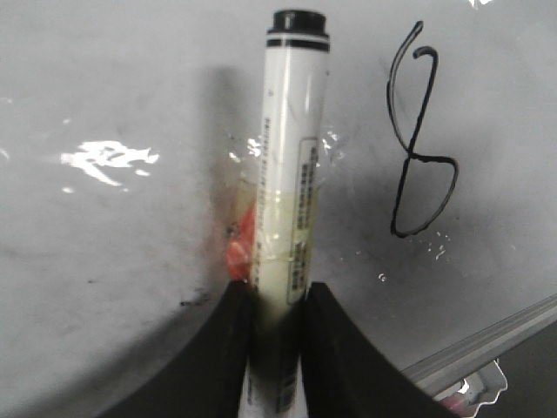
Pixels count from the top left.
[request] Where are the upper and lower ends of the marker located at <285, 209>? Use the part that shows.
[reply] <299, 10> and <270, 417>
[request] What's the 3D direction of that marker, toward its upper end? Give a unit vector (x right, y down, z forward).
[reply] x=0.06, y=-0.96, z=-0.27
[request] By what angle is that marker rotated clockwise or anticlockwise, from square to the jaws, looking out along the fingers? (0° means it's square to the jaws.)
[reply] 1° clockwise
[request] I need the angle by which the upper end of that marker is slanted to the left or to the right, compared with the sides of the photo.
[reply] 4° to the right
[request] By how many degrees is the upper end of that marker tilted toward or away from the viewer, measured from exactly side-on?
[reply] 19° toward the viewer
